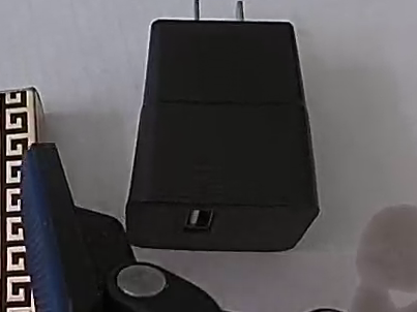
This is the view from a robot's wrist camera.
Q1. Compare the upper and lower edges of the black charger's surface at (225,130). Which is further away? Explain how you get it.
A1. Normal (right, down, forward): x=0.11, y=-0.44, z=-0.89
Result: upper

